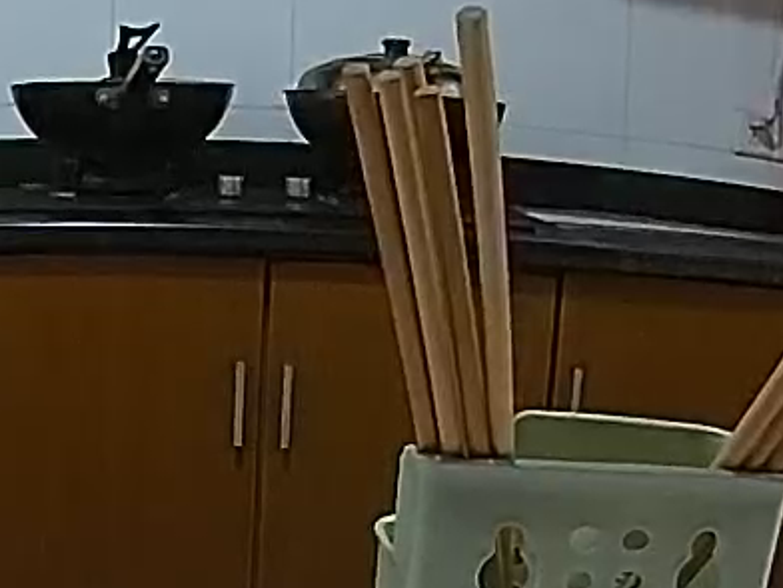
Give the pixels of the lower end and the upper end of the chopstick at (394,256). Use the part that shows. (428,449) and (355,64)
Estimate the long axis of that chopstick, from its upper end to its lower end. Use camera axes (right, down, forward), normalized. [0.15, 0.84, 0.53]
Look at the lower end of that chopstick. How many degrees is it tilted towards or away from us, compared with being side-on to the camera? 31° away
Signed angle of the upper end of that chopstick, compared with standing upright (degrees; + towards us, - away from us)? 26
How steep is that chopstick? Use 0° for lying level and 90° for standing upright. 61°
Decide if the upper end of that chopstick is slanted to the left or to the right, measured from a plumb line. Left
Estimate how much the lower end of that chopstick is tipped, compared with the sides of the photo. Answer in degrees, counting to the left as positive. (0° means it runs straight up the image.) -11
